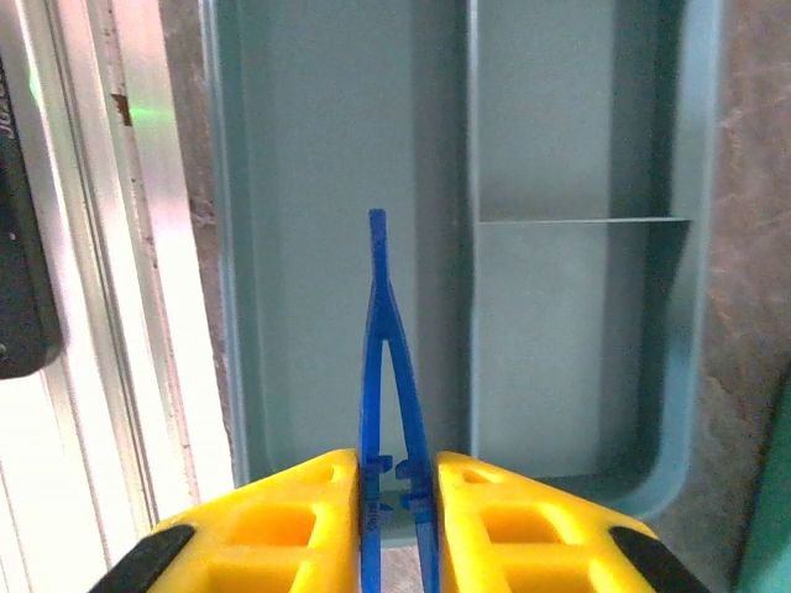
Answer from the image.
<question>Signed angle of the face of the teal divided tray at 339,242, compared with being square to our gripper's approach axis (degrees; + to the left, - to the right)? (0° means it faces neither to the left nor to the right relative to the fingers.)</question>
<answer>-6</answer>
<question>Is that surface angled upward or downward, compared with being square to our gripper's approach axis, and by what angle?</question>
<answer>17 degrees upward.</answer>
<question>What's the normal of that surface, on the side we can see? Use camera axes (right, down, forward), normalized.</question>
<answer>x=0.09, y=0.16, z=-0.98</answer>
